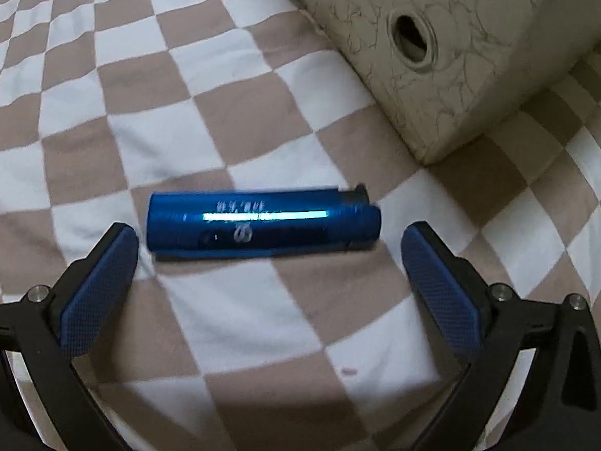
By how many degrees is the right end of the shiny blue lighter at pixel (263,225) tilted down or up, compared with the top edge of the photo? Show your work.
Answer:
Ends: right (380,214); left (146,227)
Result: Up by 3 degrees.
